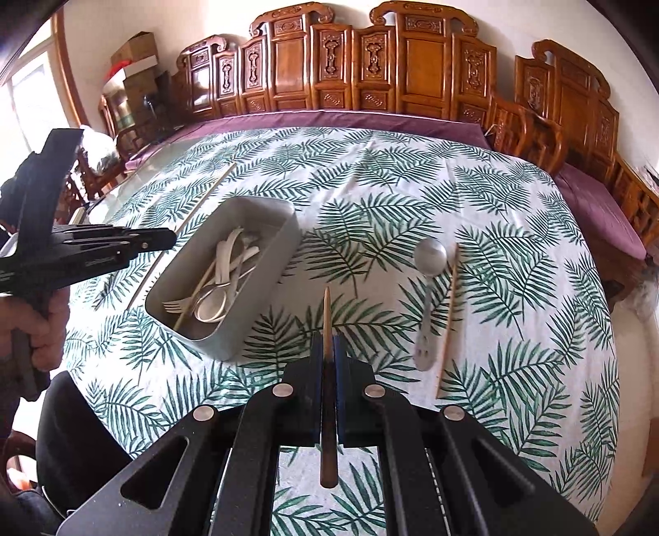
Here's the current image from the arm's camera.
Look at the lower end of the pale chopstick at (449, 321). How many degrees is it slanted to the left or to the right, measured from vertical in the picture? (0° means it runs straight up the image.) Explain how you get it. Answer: Ends: lower (433, 397); upper (456, 244)
Result: 9° left
